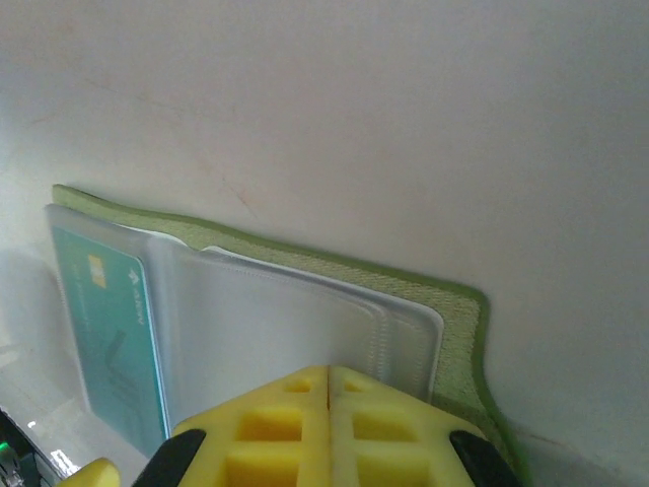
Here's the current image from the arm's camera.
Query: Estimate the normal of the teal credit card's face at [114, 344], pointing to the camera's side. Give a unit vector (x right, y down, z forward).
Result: (-0.53, 0.29, -0.79)
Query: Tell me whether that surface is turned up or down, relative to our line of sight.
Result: down
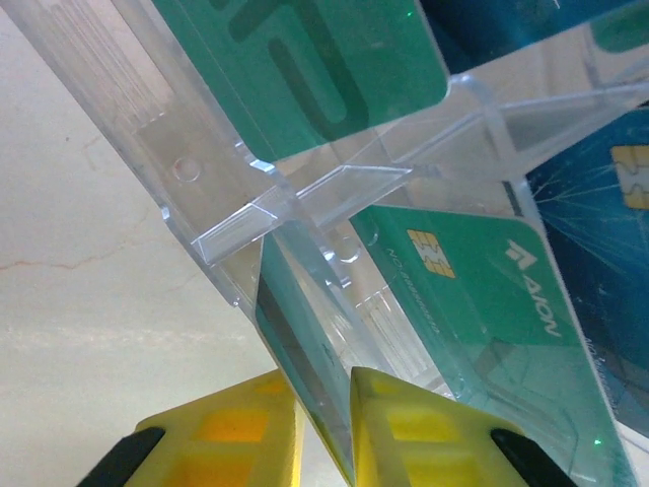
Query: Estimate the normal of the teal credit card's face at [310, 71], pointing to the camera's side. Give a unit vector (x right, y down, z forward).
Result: (-0.59, 0.63, -0.51)
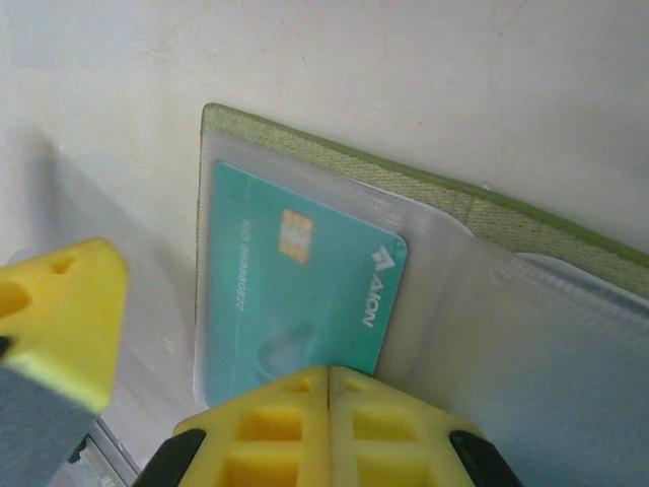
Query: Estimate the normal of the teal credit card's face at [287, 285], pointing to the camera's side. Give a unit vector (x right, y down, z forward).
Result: (-0.62, 0.25, -0.74)
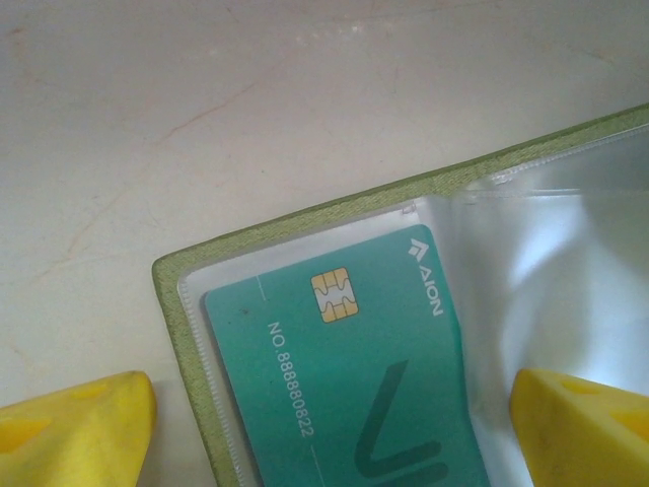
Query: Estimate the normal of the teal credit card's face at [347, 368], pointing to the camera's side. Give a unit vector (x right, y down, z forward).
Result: (0.04, -0.01, -1.00)
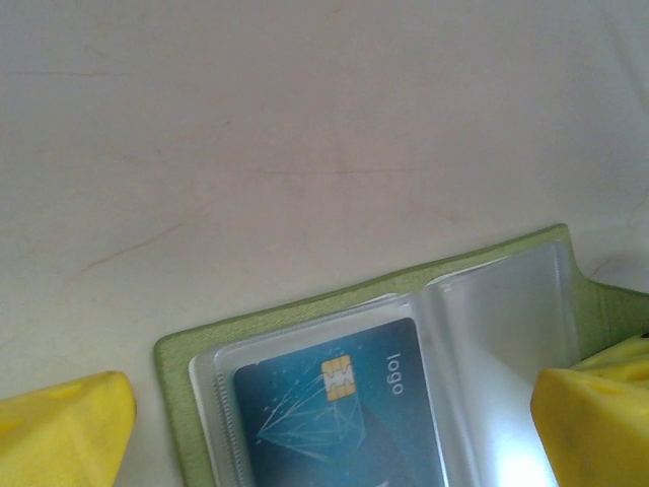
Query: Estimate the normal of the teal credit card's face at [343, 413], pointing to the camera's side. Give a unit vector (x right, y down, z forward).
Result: (0.34, -0.08, -0.94)
